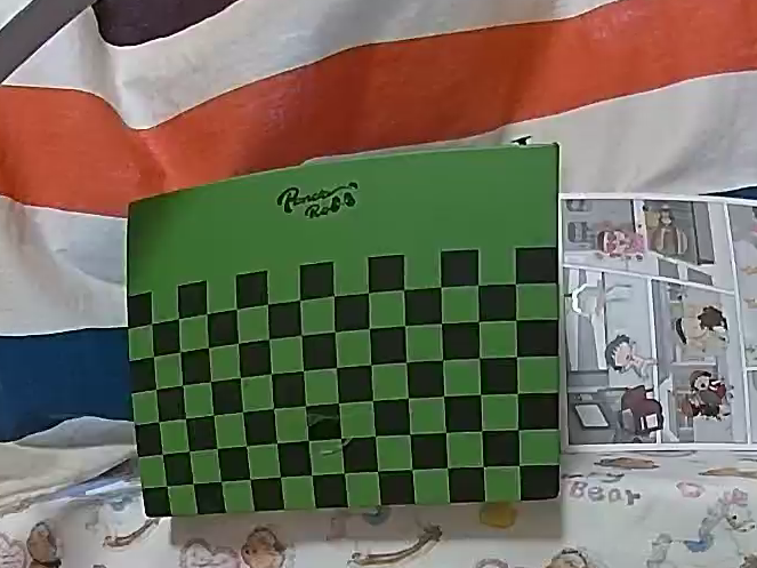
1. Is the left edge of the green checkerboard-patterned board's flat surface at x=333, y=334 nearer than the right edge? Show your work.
Normal (right, down, forward): [-0.23, -0.06, -0.97]
Result: no
